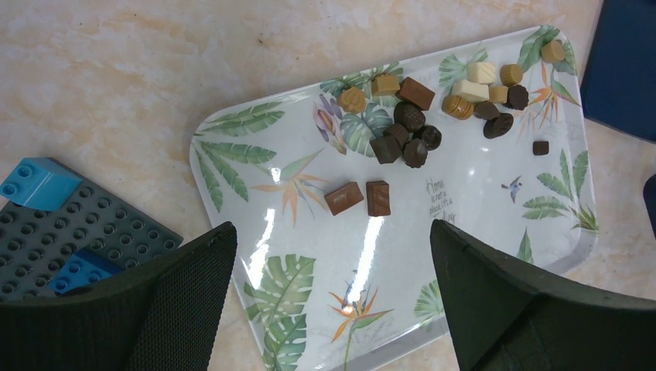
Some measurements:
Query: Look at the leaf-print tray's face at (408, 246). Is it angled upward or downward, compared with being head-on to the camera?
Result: Down.
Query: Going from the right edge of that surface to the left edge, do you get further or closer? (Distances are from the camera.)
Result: Closer.
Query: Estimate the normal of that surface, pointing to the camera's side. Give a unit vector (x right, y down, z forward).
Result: [0.26, 0.10, -0.96]
